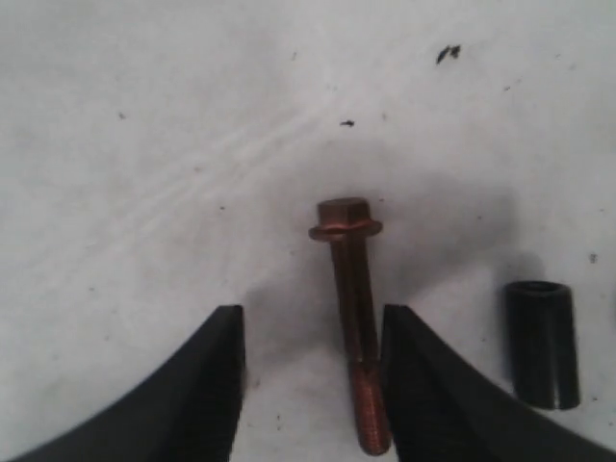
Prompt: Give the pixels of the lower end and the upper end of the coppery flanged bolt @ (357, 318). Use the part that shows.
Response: (373, 455) and (342, 198)

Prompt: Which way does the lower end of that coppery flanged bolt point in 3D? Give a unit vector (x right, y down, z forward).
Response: [0.13, 0.98, 0.14]

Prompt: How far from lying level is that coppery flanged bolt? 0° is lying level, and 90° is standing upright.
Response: 2°

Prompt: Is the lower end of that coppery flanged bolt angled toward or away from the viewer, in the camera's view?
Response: Away from the viewer

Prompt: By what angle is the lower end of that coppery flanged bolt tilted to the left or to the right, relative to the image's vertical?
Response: To the right by 7°

